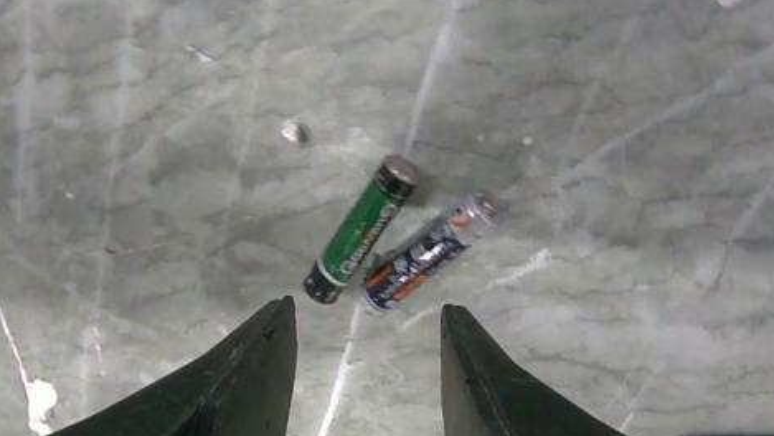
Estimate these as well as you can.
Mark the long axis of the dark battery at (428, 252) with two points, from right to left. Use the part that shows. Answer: (491, 203) and (364, 301)
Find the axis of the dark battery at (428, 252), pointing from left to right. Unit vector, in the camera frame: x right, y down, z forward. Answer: [0.66, -0.56, -0.51]
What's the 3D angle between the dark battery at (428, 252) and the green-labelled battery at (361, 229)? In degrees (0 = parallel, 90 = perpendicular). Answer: 13 degrees
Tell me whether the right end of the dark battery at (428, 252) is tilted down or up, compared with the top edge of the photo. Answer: Up
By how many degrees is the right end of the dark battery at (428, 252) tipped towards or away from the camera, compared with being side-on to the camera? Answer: 30 degrees towards the camera
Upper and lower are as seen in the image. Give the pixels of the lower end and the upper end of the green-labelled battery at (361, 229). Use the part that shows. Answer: (313, 299) and (408, 160)
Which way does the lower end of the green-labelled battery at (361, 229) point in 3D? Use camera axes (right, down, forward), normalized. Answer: [-0.49, 0.71, 0.50]
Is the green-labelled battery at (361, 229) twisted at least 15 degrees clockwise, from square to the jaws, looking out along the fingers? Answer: Yes
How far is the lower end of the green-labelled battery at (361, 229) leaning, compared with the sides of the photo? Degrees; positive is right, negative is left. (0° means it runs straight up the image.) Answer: -34
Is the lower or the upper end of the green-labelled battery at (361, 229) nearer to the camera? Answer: The upper end
